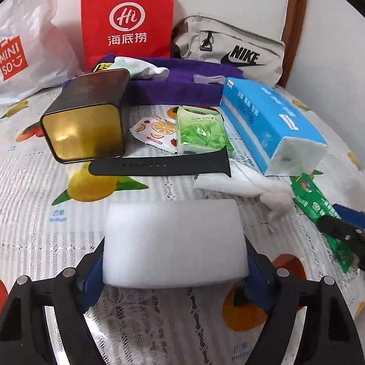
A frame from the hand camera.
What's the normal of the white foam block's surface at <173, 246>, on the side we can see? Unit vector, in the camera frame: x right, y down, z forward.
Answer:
x=0.08, y=-0.55, z=-0.83
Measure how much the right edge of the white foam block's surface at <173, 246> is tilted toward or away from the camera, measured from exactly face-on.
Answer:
2 degrees away from the camera
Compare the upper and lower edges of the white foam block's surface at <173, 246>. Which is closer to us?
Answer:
the lower edge
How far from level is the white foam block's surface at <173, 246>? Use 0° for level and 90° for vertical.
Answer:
7 degrees
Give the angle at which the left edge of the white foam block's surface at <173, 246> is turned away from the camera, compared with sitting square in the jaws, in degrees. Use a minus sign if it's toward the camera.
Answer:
-2
